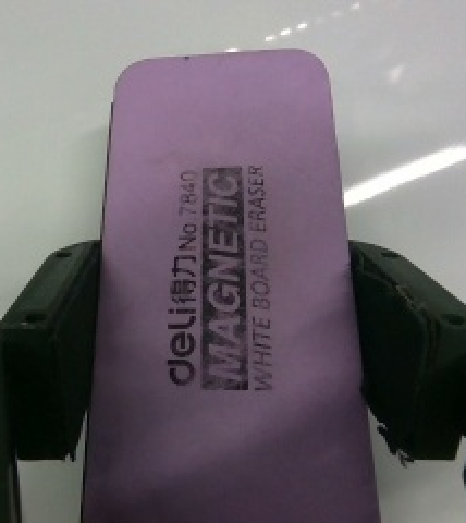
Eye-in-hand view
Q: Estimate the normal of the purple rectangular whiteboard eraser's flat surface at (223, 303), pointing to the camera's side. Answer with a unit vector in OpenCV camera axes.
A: x=0.02, y=-0.30, z=-0.95
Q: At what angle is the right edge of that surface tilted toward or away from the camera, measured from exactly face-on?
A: 0 deg
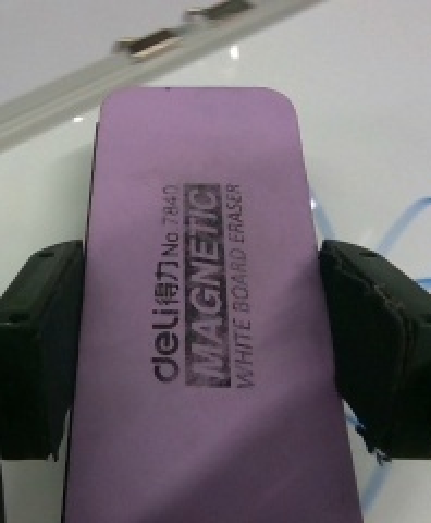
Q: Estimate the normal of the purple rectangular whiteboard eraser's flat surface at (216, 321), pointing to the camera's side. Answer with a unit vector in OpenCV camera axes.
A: x=0.12, y=-0.43, z=-0.89
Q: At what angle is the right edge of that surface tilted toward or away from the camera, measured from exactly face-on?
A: Away from the camera by 8 deg
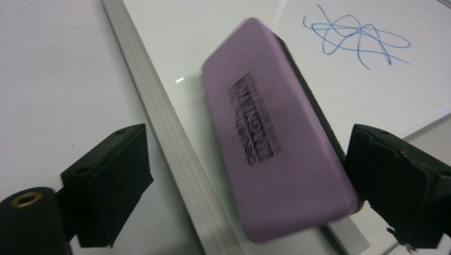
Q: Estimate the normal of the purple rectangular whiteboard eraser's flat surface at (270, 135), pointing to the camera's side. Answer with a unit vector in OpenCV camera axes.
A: x=-0.69, y=-0.18, z=-0.70
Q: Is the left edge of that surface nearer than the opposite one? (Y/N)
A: N
